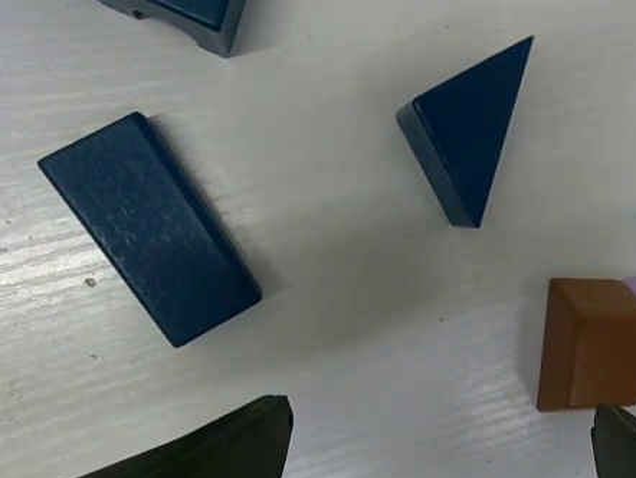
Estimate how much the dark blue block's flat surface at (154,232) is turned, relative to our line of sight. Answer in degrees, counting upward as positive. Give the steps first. Normal (right, down, forward): x=0.06, y=0.05, z=-1.00
Result: -3
